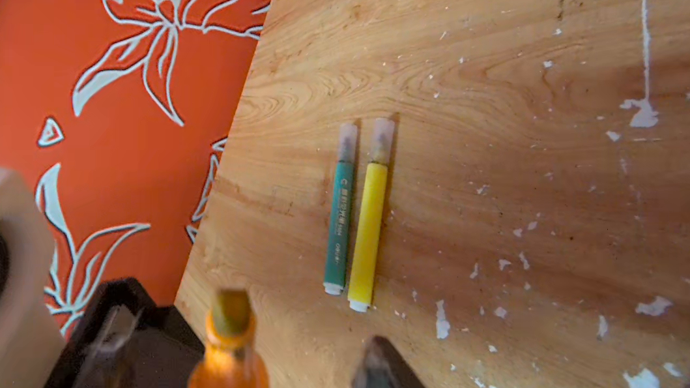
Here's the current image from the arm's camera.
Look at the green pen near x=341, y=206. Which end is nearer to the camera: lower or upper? Lower.
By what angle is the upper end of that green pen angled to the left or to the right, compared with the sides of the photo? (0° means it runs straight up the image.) 6° right.
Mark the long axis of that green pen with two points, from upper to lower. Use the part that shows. x=350, y=122 and x=332, y=294
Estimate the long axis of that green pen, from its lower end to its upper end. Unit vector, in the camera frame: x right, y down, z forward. [0.12, -0.93, 0.34]
